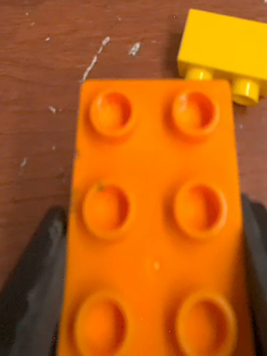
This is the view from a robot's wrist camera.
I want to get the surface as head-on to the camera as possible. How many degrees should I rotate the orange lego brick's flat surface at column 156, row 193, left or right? Turn it 4 degrees right.
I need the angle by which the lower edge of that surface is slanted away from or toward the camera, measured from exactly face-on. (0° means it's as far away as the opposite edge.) 8 degrees toward.
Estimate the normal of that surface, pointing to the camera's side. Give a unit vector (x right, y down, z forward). (-0.12, -0.17, -0.98)
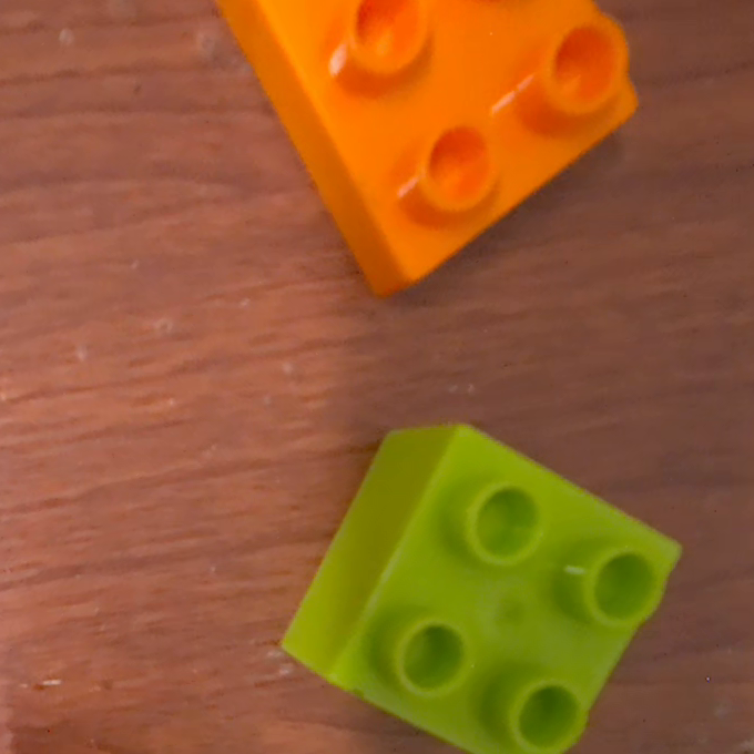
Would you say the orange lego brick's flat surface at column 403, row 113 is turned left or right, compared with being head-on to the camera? Right.
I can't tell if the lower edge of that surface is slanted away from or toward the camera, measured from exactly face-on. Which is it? Toward.
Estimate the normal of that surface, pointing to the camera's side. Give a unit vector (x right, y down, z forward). (0.43, -0.12, -0.89)
